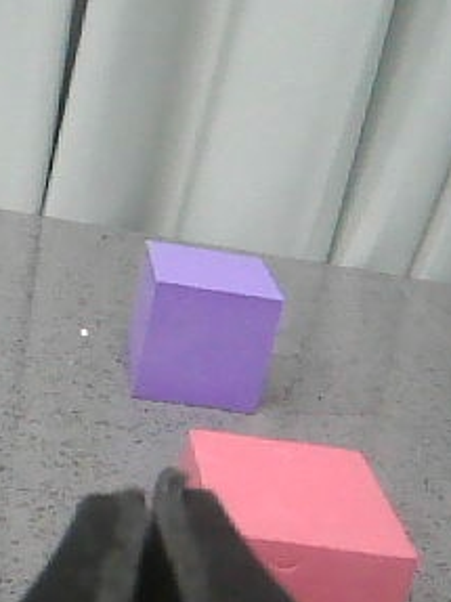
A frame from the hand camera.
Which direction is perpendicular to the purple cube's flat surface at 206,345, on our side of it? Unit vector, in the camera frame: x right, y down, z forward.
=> [0.15, 0.38, -0.91]
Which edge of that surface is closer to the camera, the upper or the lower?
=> Upper
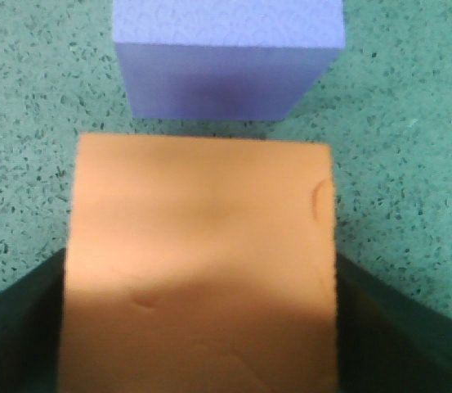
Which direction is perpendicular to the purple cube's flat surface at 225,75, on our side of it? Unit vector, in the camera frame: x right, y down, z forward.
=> [0.00, 0.99, -0.14]
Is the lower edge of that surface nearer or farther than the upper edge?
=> Farther
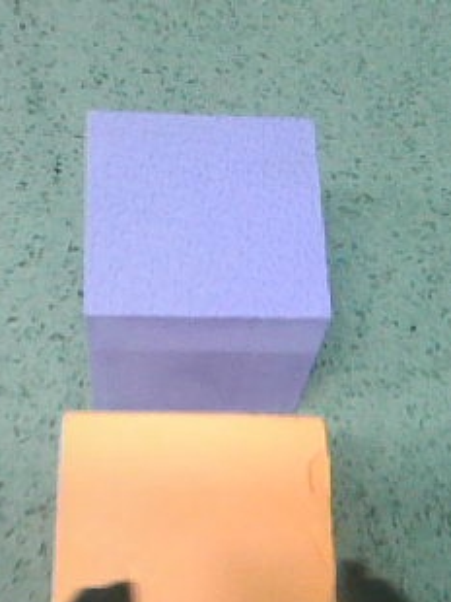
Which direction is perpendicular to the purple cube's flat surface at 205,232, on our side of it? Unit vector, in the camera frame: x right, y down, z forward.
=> [0.07, -0.50, -0.86]
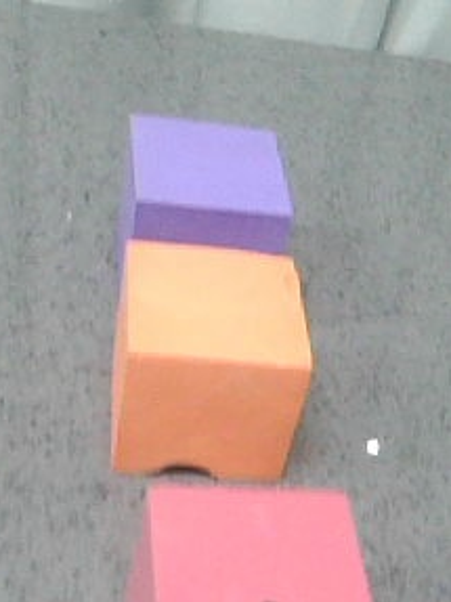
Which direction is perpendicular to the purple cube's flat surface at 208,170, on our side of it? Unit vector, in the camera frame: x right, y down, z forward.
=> [0.17, -0.77, -0.62]
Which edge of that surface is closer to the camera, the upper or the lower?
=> Lower
